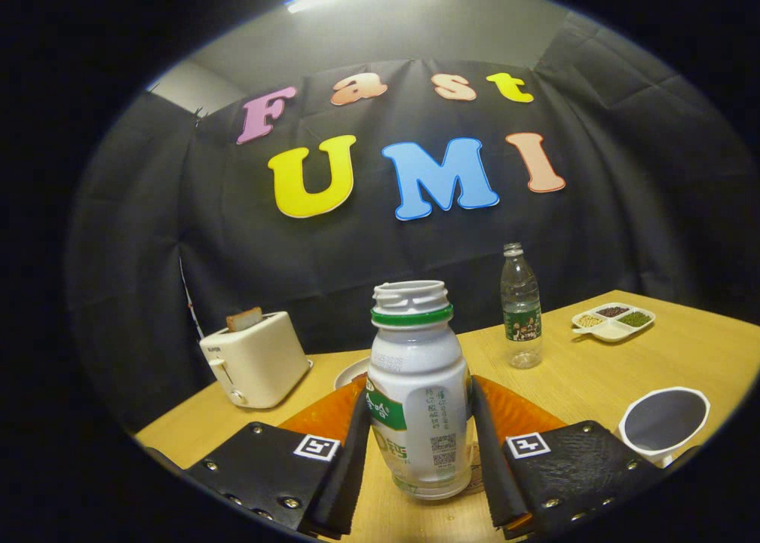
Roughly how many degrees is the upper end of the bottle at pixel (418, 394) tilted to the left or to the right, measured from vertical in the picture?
4 degrees to the left.
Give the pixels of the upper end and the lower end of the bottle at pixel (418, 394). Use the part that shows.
(412, 281) and (426, 501)
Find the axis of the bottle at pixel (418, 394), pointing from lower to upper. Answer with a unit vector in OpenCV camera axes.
(-0.02, -0.99, 0.12)
